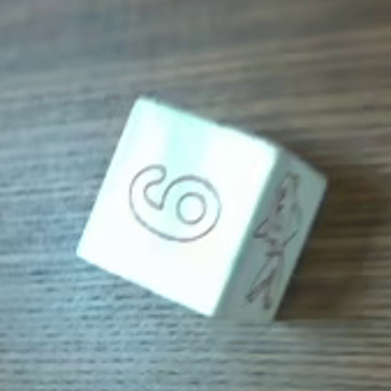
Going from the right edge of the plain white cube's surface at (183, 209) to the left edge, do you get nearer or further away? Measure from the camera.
further away
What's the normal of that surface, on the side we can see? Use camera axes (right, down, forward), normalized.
x=-0.43, y=-0.18, z=-0.88
